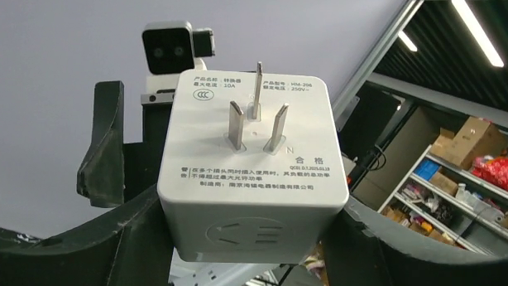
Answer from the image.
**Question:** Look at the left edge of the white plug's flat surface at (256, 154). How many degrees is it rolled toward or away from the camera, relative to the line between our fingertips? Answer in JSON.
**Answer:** {"direction": "toward", "degrees": 5}

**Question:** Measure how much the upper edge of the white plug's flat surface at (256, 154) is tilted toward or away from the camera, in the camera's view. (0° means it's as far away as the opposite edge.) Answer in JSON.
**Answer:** {"direction": "away", "degrees": 33}

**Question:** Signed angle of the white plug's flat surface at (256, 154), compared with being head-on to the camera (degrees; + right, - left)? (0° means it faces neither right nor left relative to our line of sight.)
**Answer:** 7

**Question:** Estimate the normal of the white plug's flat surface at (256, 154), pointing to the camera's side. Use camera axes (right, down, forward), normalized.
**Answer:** x=0.09, y=-0.57, z=-0.82

